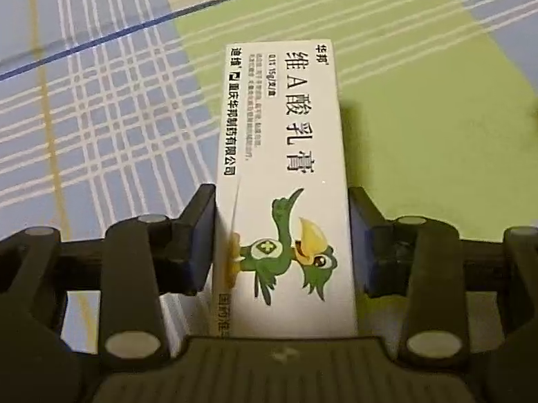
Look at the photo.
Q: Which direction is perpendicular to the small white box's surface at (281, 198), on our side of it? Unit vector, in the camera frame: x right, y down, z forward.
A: [-0.06, -0.41, -0.91]
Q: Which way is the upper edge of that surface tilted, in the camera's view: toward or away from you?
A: away
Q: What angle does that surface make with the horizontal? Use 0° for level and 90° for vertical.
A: 3°
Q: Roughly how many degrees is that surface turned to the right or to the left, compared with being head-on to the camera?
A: 3° left
